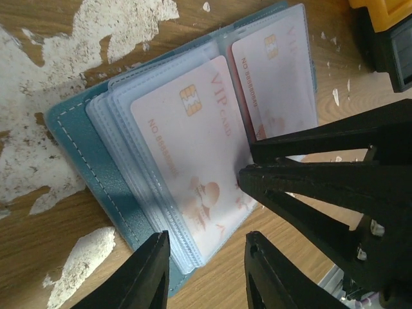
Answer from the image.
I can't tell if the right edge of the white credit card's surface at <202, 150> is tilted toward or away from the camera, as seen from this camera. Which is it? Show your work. Normal (right, down, forward): (0.69, 0.15, -0.71)
Result: Away
